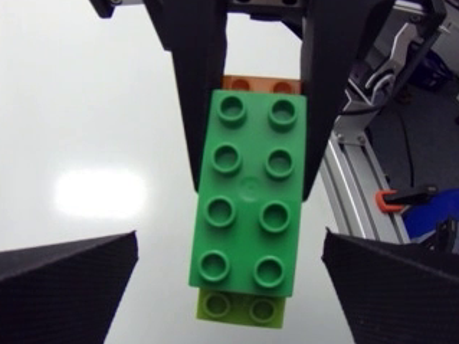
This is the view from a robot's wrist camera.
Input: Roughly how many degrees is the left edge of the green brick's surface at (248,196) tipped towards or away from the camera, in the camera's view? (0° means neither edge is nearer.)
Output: 0°.
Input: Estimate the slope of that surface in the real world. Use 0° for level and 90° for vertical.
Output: 32°.
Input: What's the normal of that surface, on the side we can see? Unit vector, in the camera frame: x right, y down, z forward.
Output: x=-0.06, y=-0.18, z=-0.98
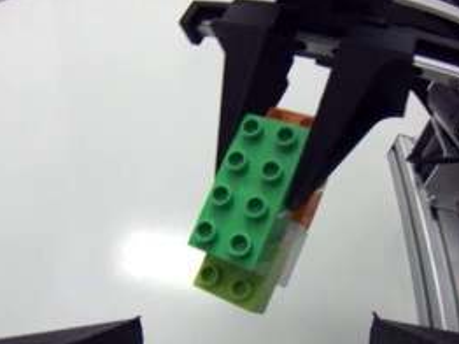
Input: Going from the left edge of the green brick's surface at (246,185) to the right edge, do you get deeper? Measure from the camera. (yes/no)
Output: No.
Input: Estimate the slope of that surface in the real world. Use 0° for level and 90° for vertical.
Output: 32°.
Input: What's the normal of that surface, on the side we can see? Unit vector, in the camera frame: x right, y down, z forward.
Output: x=-0.27, y=-0.36, z=-0.89
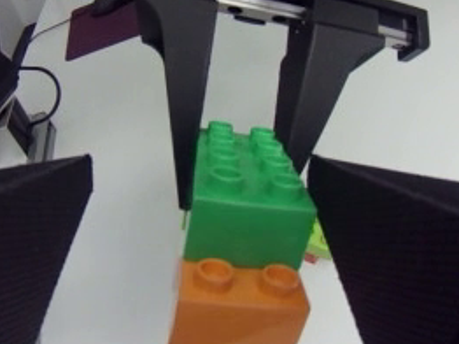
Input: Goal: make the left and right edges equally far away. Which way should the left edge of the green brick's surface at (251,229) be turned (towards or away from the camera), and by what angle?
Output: Turn it away from the camera by 9°.
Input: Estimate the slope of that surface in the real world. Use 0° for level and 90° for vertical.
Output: 59°.
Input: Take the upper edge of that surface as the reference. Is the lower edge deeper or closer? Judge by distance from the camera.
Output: Deeper.
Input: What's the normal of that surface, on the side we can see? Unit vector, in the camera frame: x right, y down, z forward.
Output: x=0.09, y=0.29, z=-0.95
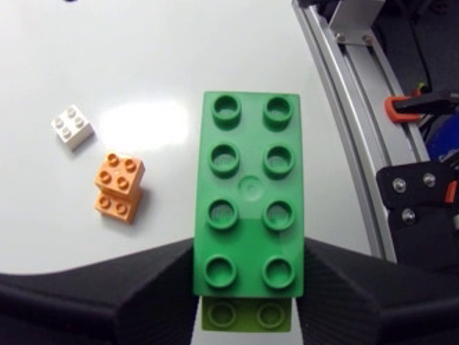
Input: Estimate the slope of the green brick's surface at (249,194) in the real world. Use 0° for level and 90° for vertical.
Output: 8°.
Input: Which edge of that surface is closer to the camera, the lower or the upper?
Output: Lower.
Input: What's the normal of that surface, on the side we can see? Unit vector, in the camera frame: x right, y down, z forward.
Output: x=-0.03, y=-0.30, z=-0.95
